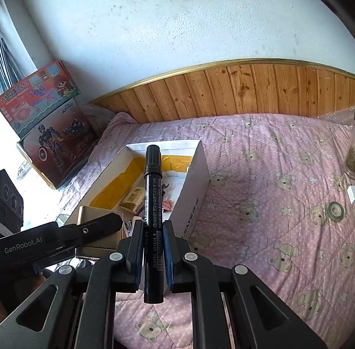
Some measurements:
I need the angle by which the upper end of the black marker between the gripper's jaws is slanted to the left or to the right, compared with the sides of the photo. 0°
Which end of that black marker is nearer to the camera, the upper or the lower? lower
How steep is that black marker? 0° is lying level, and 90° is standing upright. 14°
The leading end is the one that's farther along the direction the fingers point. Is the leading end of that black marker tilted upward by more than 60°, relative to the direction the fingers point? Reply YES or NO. NO
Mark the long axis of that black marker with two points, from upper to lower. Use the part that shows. [153, 144] and [153, 303]
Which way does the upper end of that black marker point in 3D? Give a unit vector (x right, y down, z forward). (-0.08, -0.83, 0.55)
